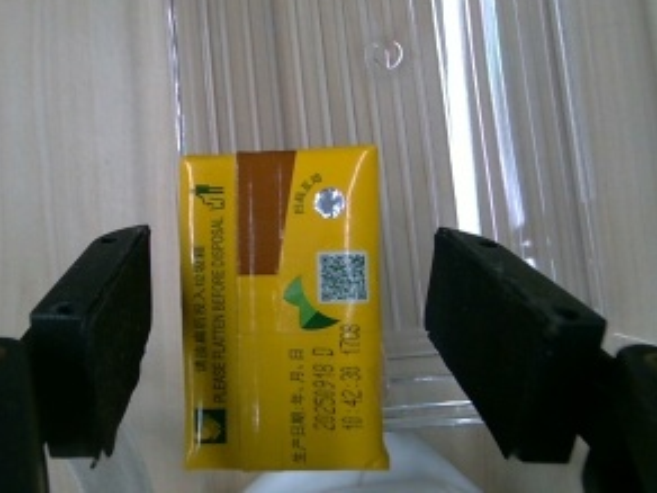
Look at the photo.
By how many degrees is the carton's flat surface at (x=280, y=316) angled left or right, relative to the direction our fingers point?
6° left

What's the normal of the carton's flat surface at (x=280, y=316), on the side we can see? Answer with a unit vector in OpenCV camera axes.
[0.08, -0.02, -1.00]

